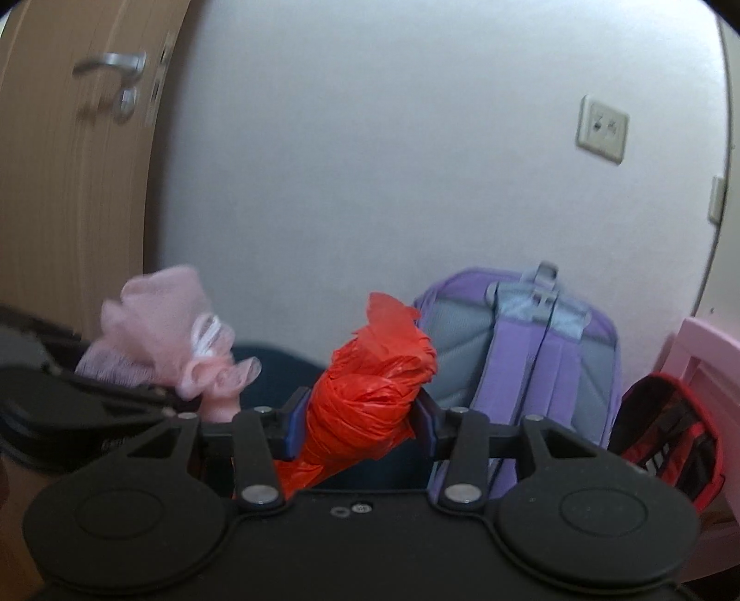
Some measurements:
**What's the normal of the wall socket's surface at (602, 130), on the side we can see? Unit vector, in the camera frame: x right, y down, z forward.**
x=-0.24, y=0.29, z=-0.93

